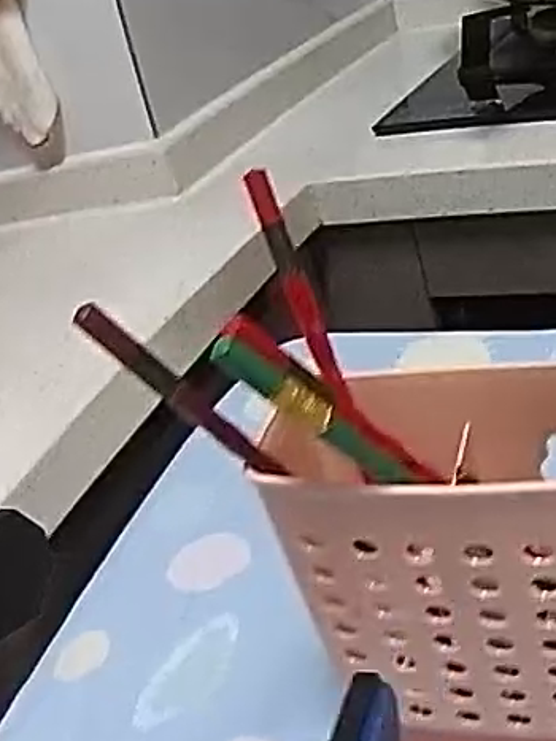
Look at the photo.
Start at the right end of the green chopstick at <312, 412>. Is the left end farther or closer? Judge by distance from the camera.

Closer

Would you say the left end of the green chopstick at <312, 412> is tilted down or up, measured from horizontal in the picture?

Up

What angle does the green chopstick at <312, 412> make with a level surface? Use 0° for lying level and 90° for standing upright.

60°

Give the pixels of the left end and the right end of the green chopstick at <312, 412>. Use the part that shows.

<214, 340> and <410, 484>

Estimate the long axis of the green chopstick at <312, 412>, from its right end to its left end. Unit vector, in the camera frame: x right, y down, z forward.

x=-0.72, y=-0.54, z=-0.44

